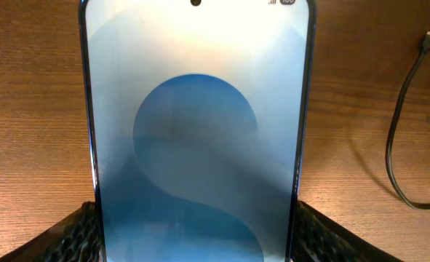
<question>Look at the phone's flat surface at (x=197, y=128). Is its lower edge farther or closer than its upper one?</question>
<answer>farther</answer>
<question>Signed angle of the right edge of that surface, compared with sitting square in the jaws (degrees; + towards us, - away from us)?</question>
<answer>-4</answer>
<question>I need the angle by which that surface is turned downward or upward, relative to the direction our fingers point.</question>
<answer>up by 15 degrees</answer>
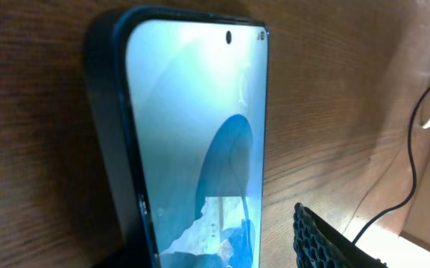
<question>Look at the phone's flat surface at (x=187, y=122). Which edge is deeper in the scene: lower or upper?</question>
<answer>lower</answer>
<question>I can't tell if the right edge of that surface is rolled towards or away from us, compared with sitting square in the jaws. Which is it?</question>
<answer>away</answer>
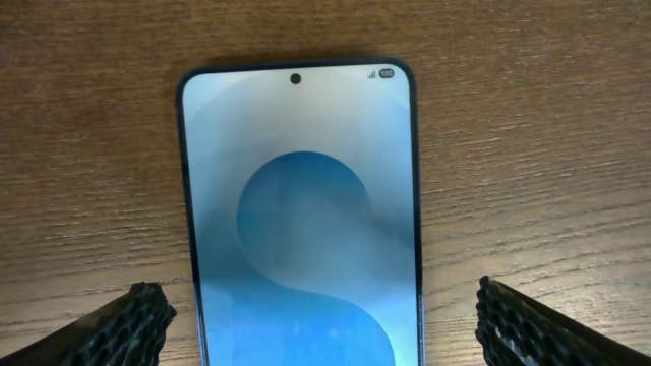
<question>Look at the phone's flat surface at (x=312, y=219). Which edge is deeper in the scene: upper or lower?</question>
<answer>lower</answer>
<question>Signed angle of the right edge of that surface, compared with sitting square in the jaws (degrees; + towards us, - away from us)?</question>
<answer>-2</answer>
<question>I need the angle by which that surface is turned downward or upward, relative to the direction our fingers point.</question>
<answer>up by 21 degrees</answer>
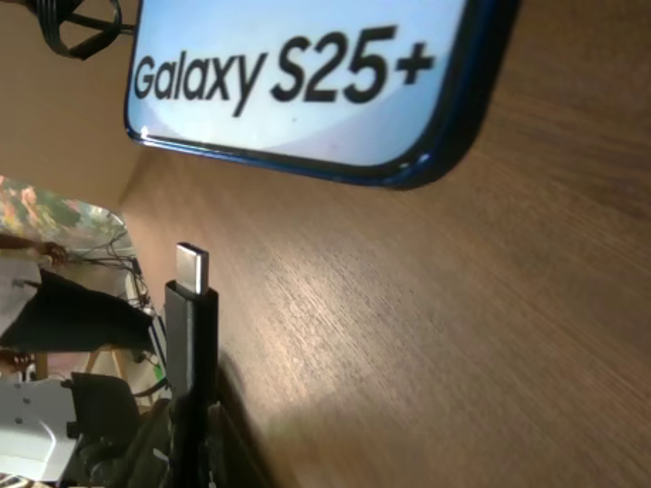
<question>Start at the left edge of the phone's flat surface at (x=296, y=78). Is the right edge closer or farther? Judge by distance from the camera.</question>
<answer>closer</answer>
